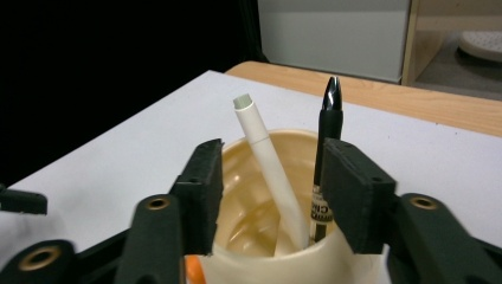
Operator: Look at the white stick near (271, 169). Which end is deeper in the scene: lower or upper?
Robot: The lower end.
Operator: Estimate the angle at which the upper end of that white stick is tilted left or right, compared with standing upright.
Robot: 11° left.
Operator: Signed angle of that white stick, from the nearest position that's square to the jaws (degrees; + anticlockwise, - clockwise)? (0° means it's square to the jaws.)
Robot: 25
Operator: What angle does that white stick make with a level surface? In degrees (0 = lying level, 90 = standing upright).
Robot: 58°.
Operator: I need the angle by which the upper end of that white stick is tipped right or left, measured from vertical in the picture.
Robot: 24° left.
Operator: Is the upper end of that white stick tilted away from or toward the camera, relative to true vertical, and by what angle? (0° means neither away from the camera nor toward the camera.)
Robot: 31° away from the camera.
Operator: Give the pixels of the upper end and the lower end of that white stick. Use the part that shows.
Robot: (239, 96) and (305, 247)
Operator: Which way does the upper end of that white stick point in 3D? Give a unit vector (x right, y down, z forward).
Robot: (-0.40, -0.91, -0.09)
